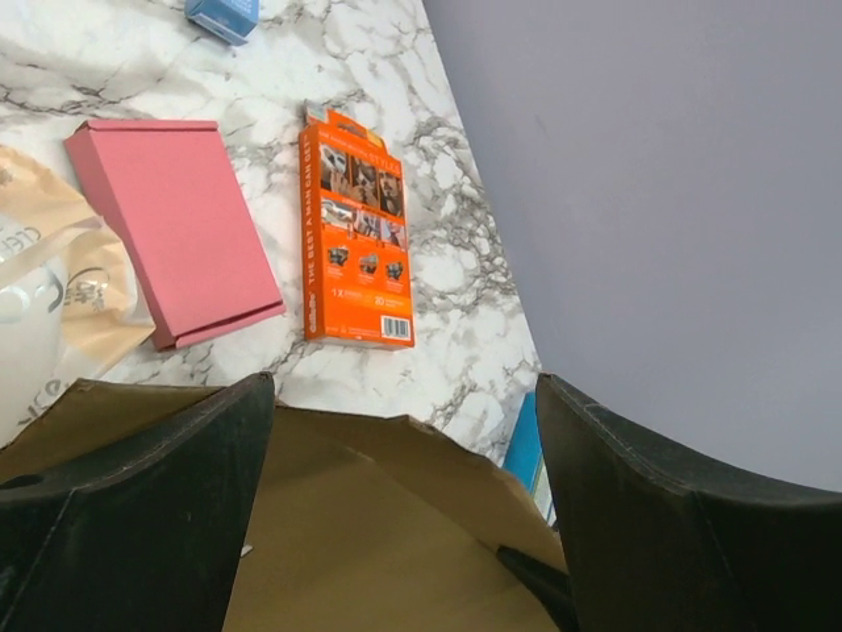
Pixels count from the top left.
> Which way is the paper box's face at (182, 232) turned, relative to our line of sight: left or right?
right
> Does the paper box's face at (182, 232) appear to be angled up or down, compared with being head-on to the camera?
up
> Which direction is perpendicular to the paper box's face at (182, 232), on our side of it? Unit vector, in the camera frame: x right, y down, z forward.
[0.76, -0.20, -0.61]
